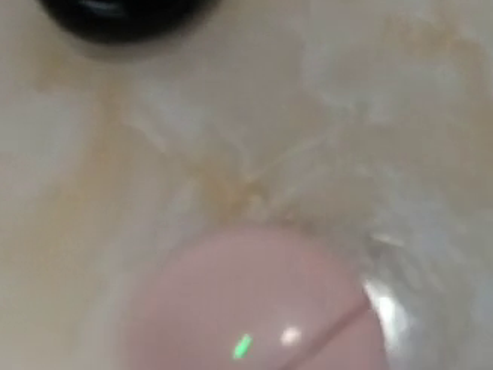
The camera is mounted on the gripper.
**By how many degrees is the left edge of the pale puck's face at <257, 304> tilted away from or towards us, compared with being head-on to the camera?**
away by 7°

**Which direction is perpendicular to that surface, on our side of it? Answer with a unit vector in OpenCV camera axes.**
(-0.14, -0.24, -0.96)

